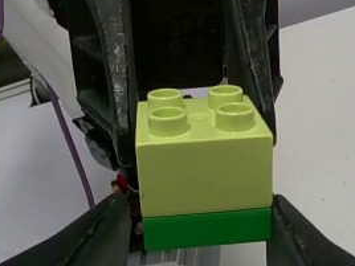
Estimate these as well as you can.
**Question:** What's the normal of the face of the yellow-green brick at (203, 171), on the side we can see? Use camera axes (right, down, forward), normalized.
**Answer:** [0.03, 0.37, -0.93]

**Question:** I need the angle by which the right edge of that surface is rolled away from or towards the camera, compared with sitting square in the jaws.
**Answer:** away from the camera by 6 degrees

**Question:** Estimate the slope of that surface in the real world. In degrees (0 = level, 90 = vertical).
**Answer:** 75 degrees

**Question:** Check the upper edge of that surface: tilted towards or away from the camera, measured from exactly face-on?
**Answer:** towards the camera

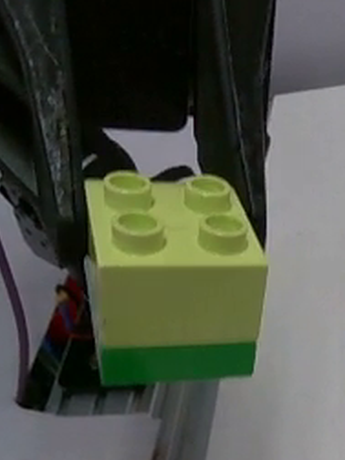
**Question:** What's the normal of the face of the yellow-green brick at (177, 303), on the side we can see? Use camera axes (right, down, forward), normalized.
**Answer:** [0.11, 0.46, -0.88]

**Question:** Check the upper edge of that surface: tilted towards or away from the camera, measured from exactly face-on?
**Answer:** towards the camera

